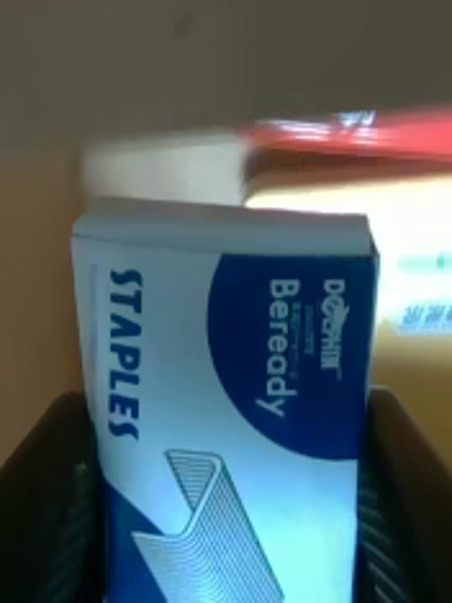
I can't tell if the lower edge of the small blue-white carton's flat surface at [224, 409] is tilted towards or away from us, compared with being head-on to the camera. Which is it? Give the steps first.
Normal (right, down, forward): x=0.00, y=0.38, z=-0.93
Result: Away.
